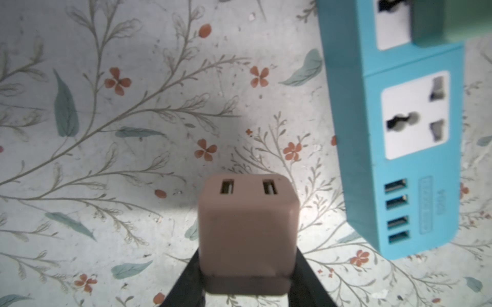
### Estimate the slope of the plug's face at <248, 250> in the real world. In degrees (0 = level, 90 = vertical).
5°

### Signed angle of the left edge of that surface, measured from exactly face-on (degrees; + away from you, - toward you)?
0

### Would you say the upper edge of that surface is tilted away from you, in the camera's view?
no

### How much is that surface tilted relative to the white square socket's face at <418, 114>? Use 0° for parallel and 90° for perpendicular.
5°

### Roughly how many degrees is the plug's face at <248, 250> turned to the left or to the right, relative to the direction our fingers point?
2° left

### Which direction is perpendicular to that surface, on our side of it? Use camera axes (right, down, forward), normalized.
[-0.02, 0.25, -0.97]

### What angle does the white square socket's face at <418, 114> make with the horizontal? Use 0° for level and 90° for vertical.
0°

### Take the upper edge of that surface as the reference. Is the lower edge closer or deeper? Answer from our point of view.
deeper

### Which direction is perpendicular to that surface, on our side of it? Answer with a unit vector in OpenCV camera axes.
[0.06, 0.24, -0.97]

